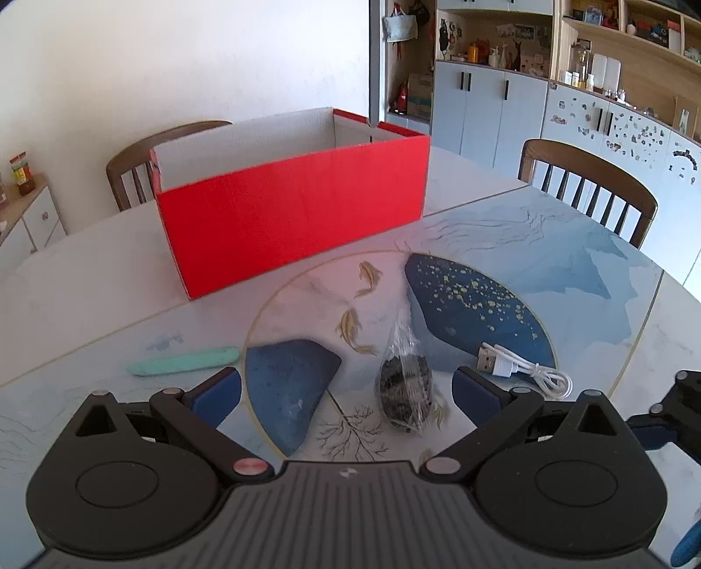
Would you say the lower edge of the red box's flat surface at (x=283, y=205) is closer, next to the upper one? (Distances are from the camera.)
no

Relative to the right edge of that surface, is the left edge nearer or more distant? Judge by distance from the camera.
nearer

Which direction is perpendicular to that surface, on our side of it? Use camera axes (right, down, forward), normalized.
(0.53, 0.58, -0.62)

